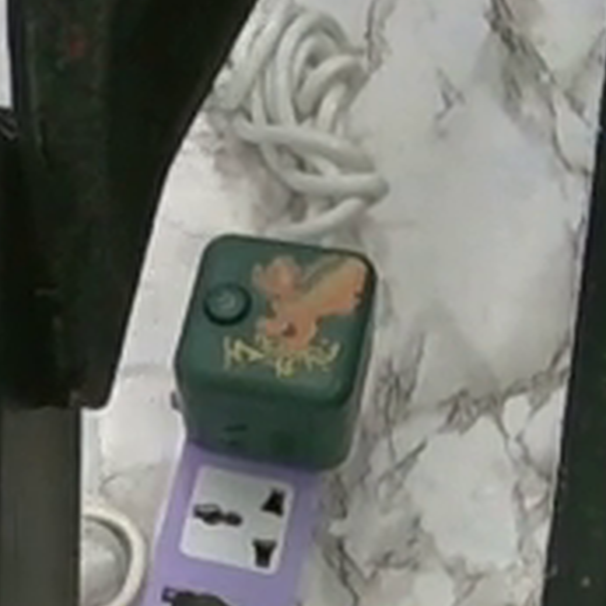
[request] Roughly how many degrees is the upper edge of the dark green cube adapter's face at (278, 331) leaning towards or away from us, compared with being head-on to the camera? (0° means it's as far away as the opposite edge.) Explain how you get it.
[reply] Normal (right, down, forward): (0.00, -0.45, -0.89)
Result: 25 degrees away from us
